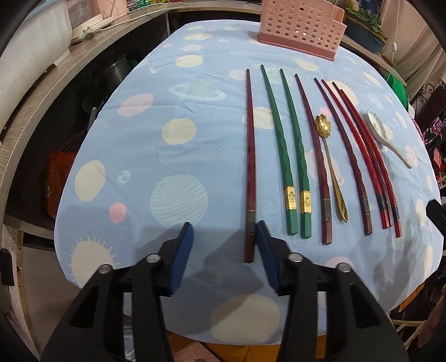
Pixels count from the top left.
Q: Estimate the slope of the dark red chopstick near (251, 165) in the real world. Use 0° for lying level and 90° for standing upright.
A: 0 degrees.
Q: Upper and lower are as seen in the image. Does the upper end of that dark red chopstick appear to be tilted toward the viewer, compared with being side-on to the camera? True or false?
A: False.
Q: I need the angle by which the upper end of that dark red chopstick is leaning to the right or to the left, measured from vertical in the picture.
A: 0 degrees.
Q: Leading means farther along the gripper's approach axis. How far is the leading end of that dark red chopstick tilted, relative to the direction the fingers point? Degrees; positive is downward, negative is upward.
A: -51
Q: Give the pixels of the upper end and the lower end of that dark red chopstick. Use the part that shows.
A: (247, 69) and (248, 262)
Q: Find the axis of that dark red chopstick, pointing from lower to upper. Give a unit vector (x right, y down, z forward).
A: x=0.07, y=-0.92, z=0.39
